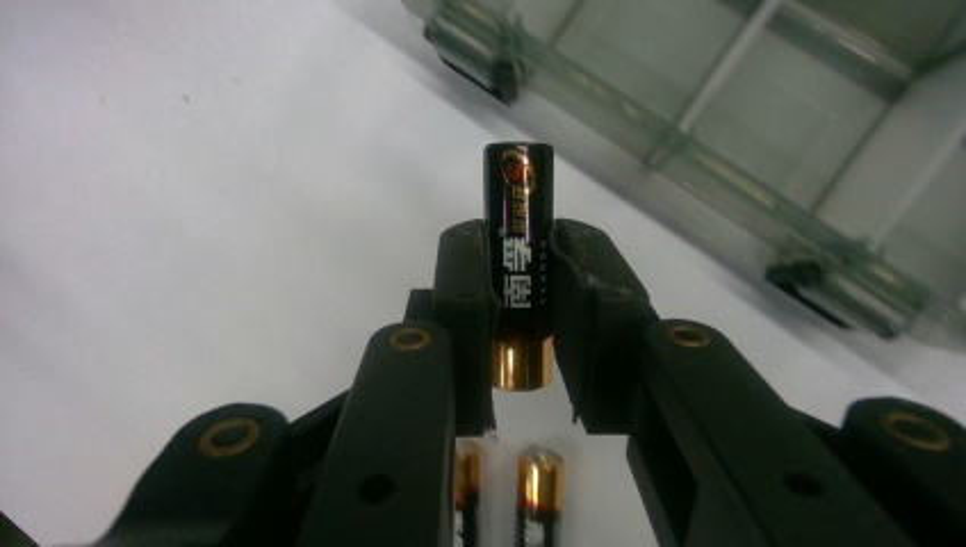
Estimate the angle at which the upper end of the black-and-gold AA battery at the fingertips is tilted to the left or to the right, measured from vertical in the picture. To the left by 1°
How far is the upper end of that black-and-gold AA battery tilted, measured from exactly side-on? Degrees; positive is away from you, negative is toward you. -7
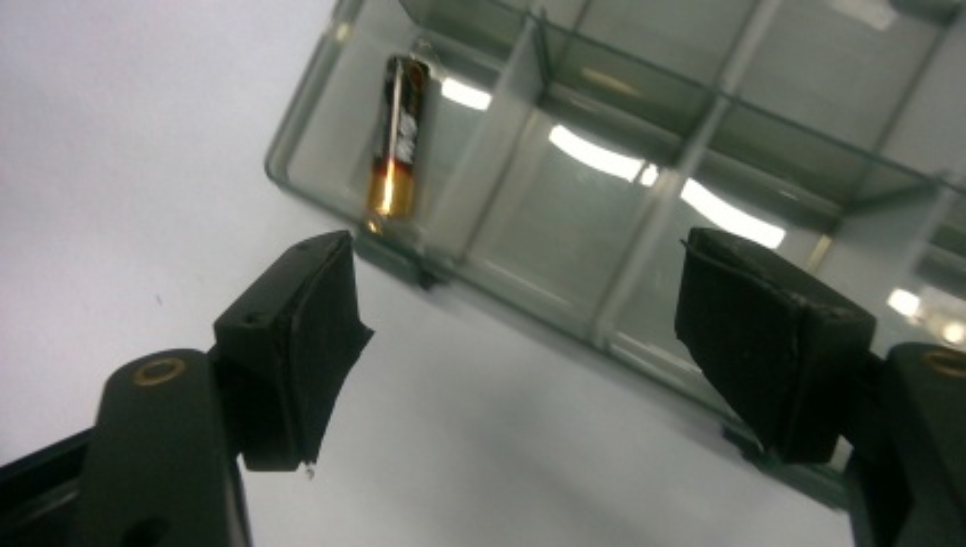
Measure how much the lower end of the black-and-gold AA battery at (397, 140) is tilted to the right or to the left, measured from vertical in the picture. To the left by 8°
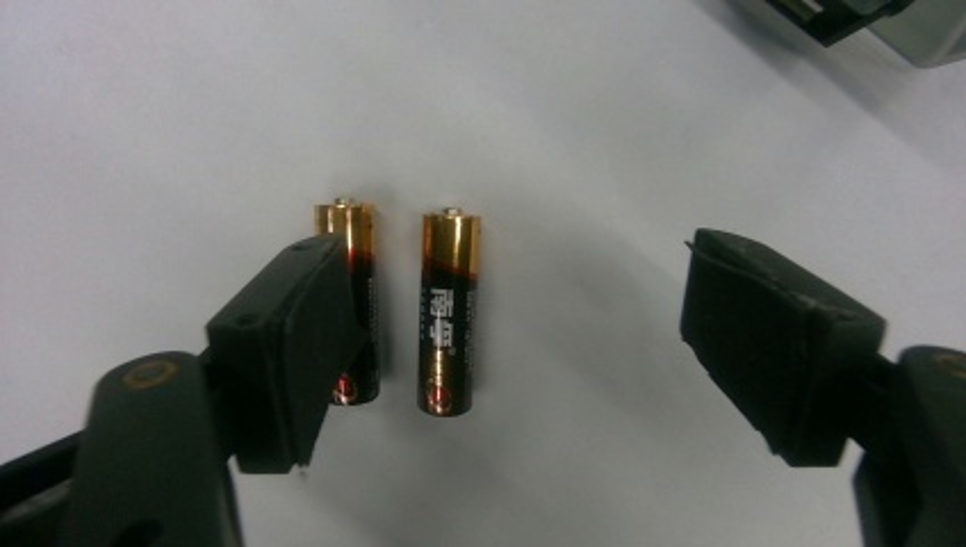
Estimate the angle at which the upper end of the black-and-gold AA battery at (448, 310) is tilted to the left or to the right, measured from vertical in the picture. To the right by 4°
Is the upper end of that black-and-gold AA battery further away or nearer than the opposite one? Nearer
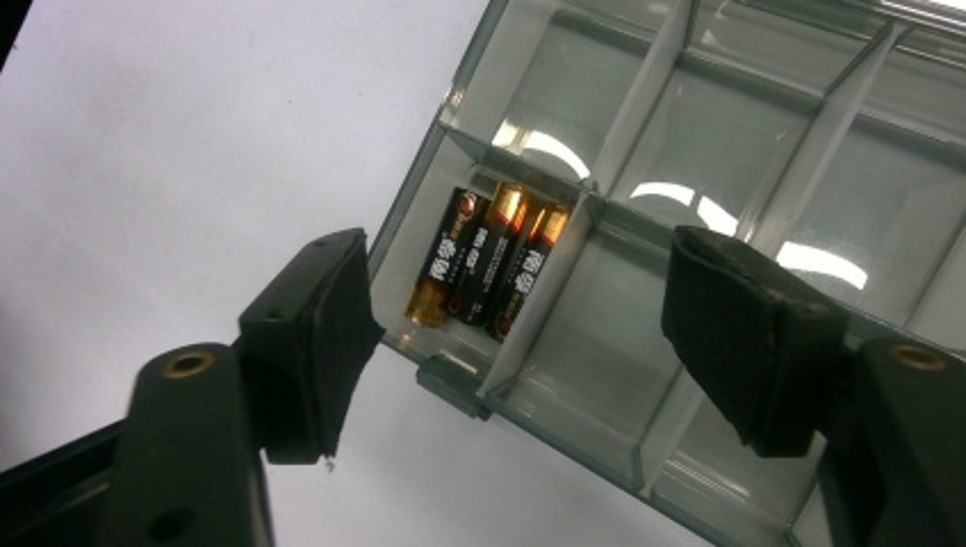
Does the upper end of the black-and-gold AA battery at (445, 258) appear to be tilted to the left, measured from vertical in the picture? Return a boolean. False
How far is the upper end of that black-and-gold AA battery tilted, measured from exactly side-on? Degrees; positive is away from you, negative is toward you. -4
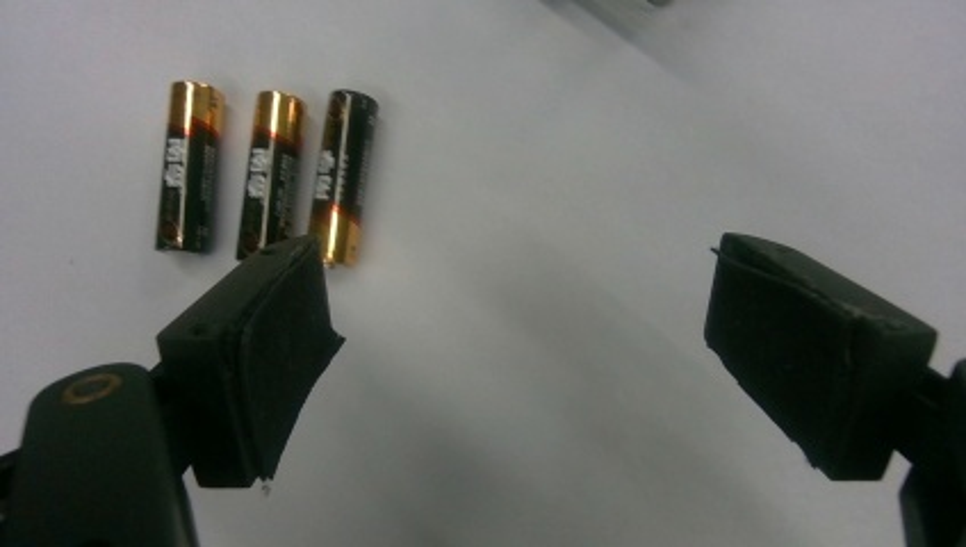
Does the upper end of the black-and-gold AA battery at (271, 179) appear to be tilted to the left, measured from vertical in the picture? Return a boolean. False
